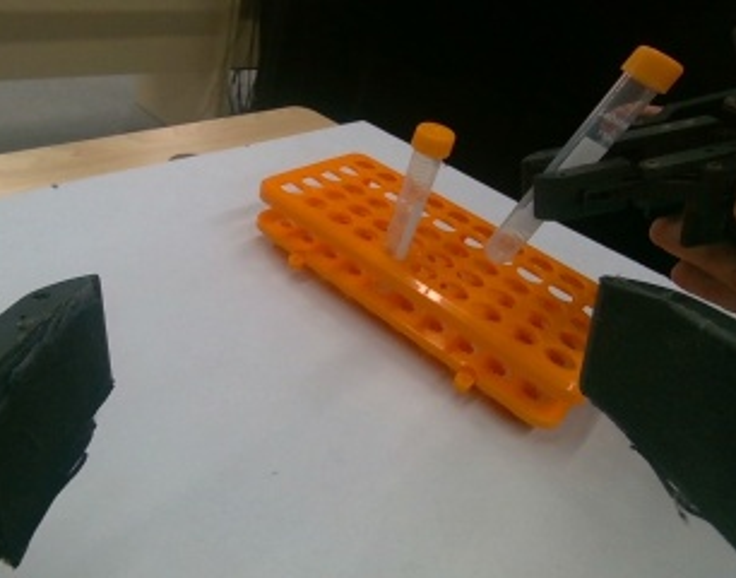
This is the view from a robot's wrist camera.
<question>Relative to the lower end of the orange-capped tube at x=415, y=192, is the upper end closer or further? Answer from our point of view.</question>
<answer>closer</answer>
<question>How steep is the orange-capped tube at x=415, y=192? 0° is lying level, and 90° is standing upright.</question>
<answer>85°</answer>
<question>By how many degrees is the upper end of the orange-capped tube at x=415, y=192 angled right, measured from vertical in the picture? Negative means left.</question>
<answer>19</answer>
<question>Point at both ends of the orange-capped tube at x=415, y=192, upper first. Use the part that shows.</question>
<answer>x=439, y=124 and x=392, y=257</answer>
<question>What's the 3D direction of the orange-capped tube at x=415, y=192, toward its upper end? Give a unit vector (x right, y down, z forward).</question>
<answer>x=0.24, y=-0.74, z=-0.63</answer>
